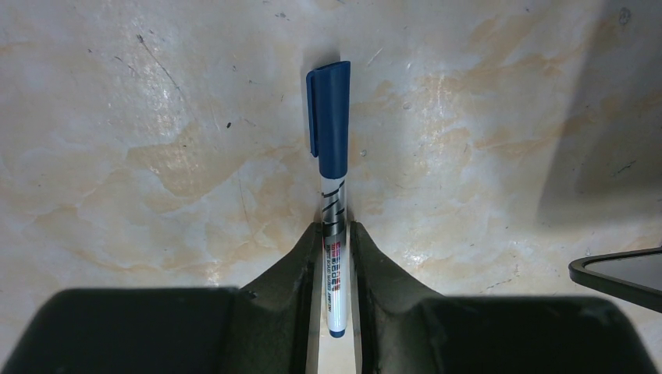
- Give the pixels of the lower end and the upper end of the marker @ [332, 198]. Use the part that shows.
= [339, 337] and [326, 62]
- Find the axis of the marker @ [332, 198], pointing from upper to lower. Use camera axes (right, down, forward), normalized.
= x=0.04, y=0.88, z=0.47
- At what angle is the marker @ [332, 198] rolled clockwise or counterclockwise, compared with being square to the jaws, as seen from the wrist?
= counterclockwise by 2°
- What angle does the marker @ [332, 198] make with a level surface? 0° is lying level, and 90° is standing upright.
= 3°
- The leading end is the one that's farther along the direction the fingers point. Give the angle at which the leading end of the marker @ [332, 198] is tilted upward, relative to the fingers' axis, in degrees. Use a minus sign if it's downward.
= 69
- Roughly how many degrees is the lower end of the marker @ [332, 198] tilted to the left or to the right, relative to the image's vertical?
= to the right by 3°
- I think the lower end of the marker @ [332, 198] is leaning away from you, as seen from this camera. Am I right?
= yes
